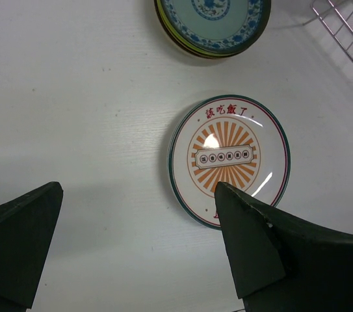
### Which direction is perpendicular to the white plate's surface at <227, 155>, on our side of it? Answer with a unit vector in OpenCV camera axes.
(0.32, 0.02, -0.95)

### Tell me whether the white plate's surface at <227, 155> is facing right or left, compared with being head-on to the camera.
Right

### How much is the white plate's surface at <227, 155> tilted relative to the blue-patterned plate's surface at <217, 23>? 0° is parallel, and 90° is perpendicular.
5 degrees

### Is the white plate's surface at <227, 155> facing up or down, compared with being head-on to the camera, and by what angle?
1 degree down

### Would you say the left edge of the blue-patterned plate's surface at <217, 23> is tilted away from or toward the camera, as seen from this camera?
Toward the camera

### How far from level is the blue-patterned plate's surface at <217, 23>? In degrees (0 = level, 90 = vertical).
4 degrees

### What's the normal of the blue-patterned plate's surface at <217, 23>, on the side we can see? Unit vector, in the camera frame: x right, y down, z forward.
(0.30, -0.06, -0.95)

